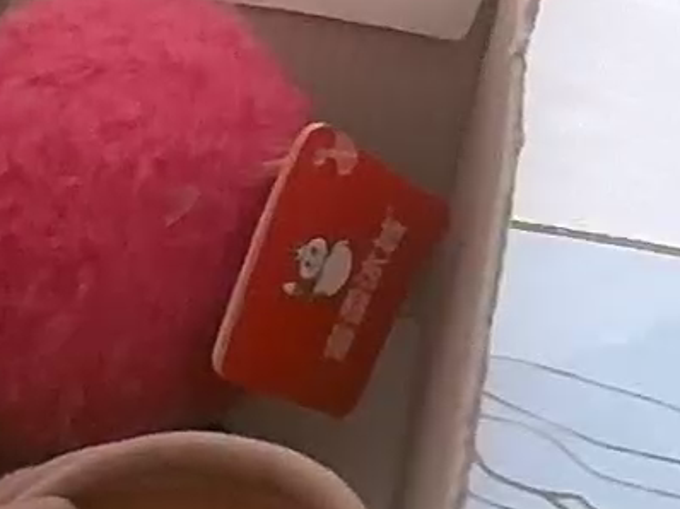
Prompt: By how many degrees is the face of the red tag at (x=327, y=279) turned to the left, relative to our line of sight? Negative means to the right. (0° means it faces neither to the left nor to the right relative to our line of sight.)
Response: -47

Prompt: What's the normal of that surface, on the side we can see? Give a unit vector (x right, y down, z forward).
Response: x=0.71, y=0.28, z=-0.65

